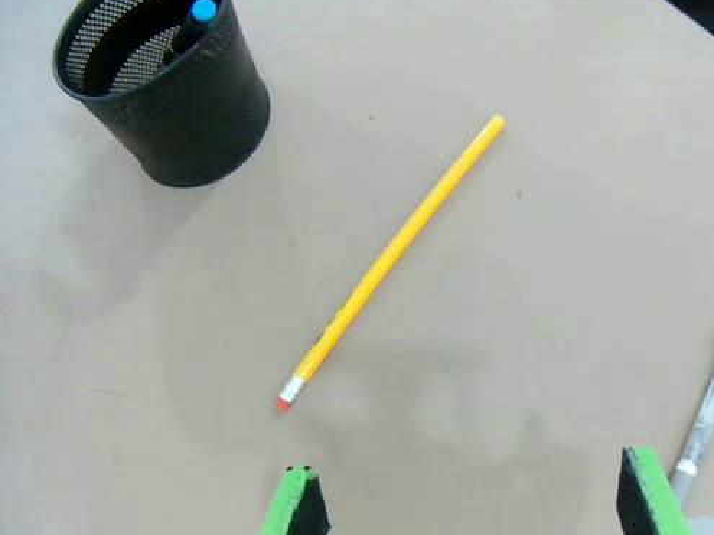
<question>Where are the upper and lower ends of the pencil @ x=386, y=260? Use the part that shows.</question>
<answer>x=502, y=117 and x=278, y=409</answer>
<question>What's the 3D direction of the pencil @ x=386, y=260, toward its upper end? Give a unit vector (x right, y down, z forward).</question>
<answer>x=0.60, y=-0.78, z=0.17</answer>
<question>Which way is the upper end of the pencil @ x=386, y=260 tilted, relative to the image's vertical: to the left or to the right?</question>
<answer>Right.</answer>
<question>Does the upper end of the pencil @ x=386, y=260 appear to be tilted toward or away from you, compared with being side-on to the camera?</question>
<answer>Away.</answer>
